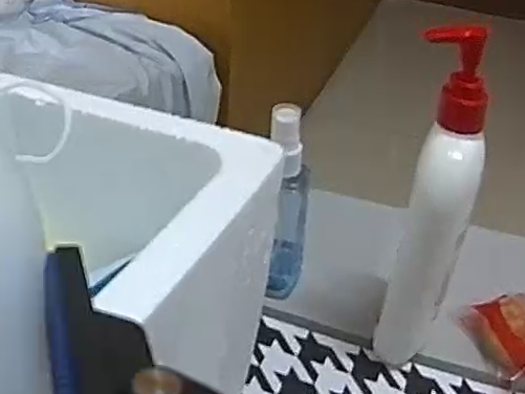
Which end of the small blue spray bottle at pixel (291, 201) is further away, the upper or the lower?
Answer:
The lower end.
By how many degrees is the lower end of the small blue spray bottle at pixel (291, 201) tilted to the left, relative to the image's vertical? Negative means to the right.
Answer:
1
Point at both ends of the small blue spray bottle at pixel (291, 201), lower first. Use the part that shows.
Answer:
(286, 298) and (290, 104)
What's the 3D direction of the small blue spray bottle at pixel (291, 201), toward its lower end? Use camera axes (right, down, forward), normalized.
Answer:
[0.02, 0.85, 0.52]
